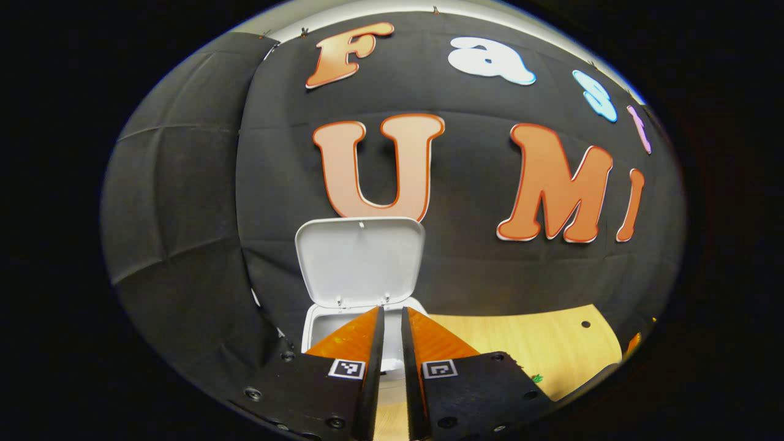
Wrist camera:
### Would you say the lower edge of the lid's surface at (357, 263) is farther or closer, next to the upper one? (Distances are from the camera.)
Farther.

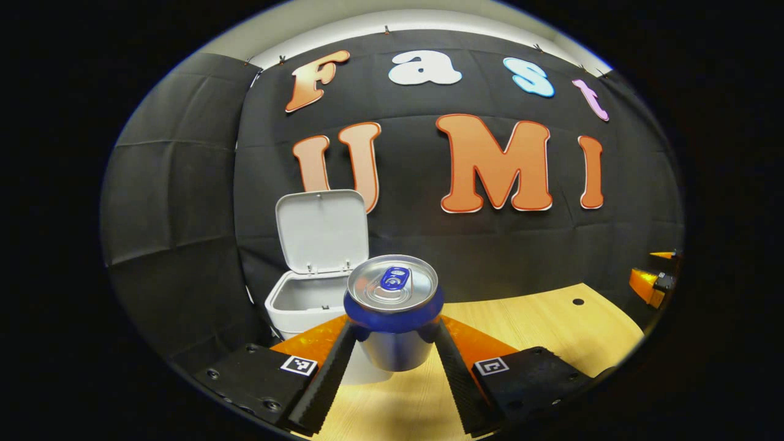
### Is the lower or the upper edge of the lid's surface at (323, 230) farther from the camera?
Lower.

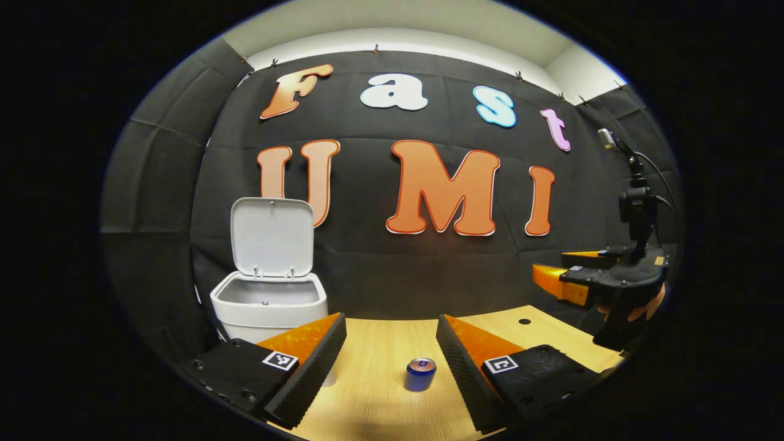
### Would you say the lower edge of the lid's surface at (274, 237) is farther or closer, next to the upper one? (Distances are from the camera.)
Farther.

